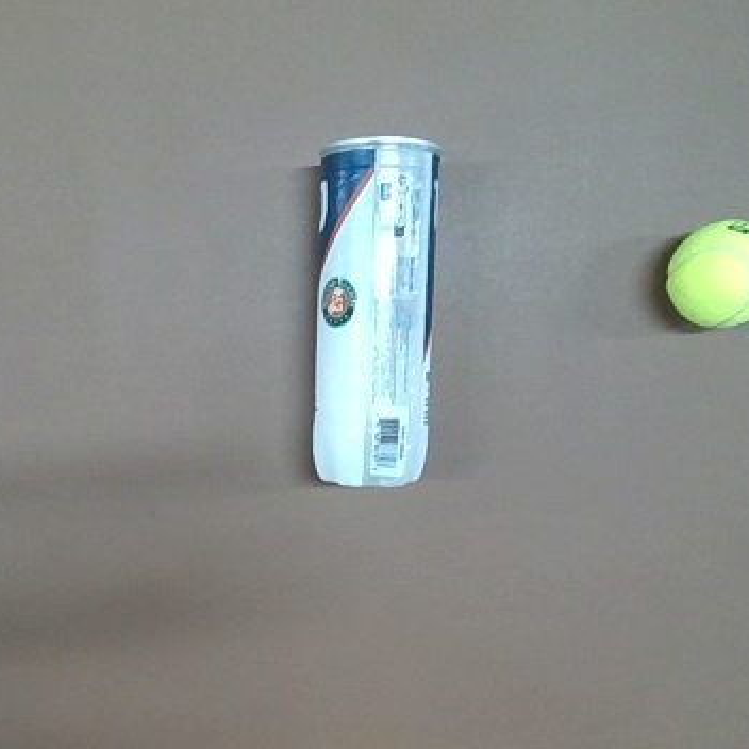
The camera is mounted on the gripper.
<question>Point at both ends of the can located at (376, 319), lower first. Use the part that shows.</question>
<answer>(366, 487) and (386, 137)</answer>
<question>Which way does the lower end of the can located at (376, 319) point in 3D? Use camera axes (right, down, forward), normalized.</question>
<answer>x=-0.05, y=1.00, z=0.05</answer>
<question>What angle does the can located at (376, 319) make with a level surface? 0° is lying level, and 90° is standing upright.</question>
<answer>1°</answer>
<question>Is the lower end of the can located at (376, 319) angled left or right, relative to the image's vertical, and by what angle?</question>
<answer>3° left</answer>
